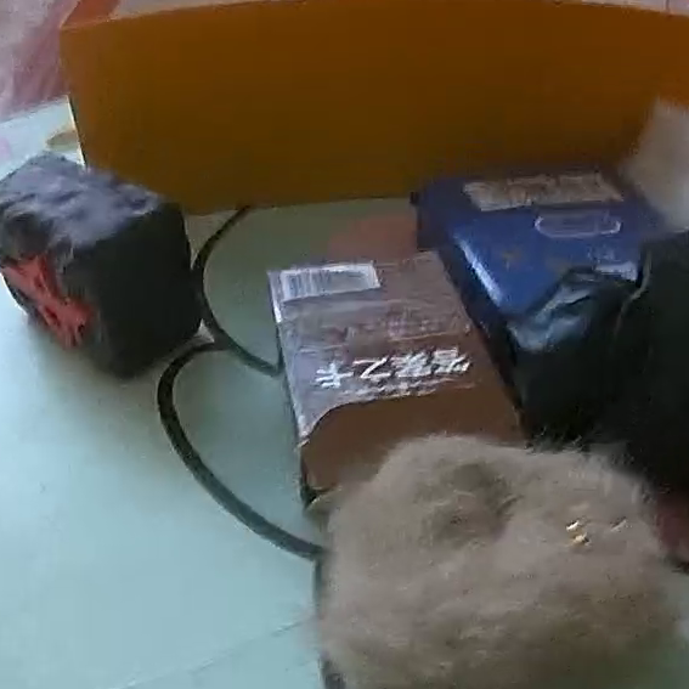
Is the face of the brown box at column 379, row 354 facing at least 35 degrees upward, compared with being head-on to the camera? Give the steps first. Normal (right, down, forward): [-0.07, -0.79, -0.61]
Result: yes
